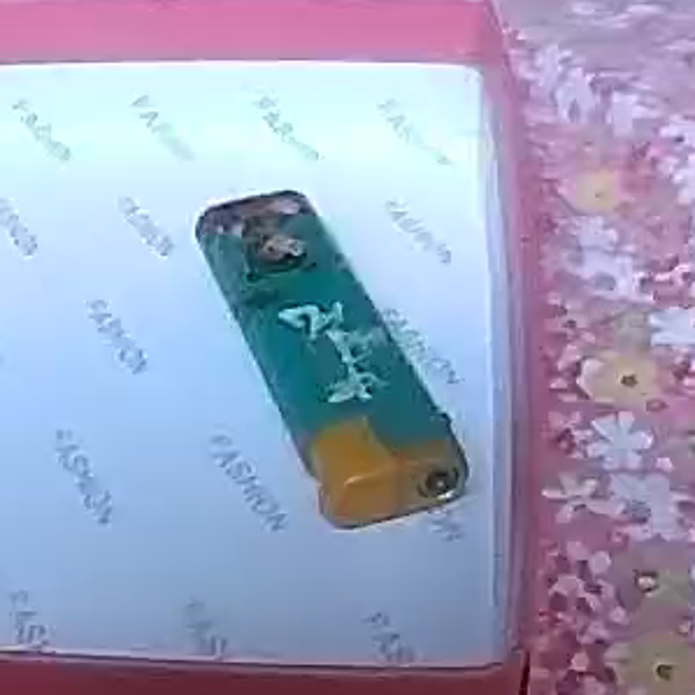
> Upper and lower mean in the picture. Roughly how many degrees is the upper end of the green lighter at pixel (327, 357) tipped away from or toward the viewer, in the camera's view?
47° away from the viewer
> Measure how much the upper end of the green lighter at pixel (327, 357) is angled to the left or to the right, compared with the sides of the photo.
28° to the left
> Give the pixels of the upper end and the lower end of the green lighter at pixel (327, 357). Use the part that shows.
(237, 191) and (412, 525)
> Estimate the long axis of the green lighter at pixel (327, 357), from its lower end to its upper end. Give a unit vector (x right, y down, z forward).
[-0.33, -0.61, 0.72]
